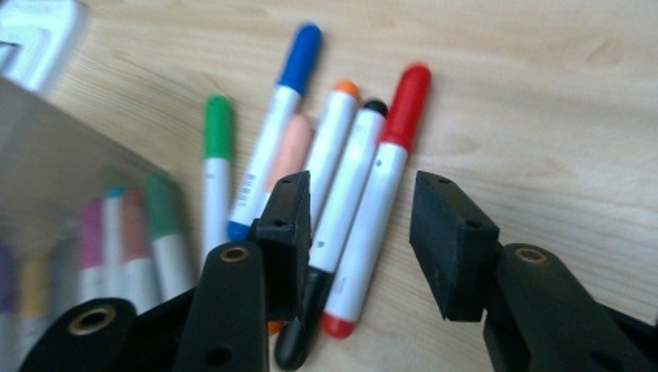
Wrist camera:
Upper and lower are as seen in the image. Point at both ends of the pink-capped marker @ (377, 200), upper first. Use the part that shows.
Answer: (420, 64) and (334, 337)
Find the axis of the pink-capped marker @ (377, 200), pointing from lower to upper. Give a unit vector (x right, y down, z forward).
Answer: [0.32, -0.94, 0.14]
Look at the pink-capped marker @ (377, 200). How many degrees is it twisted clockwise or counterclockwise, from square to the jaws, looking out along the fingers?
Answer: 20° CW
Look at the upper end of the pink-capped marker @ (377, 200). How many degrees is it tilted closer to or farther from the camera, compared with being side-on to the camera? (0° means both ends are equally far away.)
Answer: 10° farther
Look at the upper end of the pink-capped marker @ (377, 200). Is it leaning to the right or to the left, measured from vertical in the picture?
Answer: right
